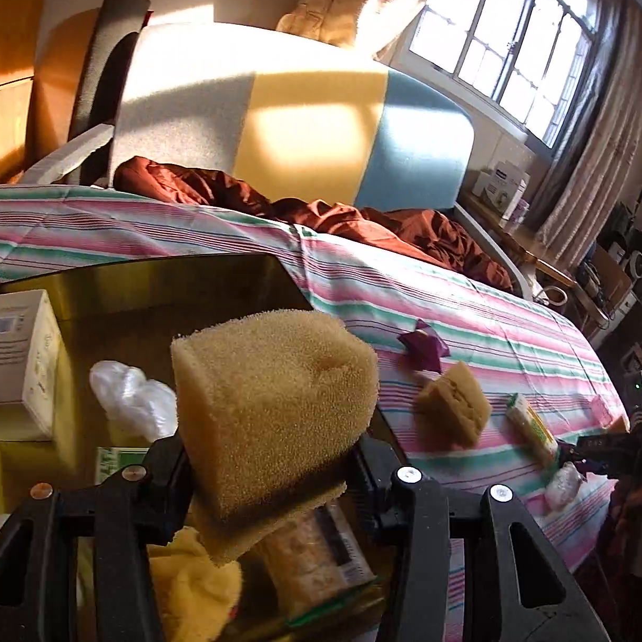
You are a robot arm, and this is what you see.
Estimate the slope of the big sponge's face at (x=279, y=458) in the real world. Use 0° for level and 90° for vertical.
57 deg

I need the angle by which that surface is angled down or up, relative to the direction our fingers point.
2 deg down

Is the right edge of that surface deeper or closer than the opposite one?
Deeper

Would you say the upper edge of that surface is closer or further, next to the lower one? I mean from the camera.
Closer

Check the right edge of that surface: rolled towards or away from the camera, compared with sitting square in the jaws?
Away from the camera

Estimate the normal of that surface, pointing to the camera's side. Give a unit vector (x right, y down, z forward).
(0.54, 0.26, -0.80)

